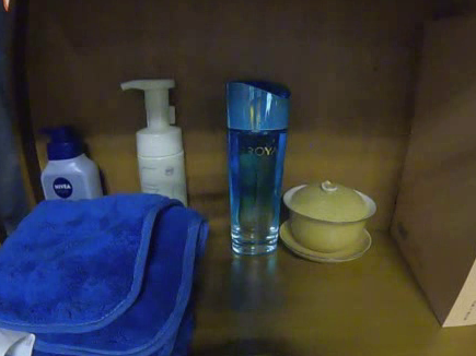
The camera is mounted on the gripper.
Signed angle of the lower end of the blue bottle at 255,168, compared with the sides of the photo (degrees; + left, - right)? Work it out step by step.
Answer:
Ends: lower 253,255; upper 259,81
Result: 2
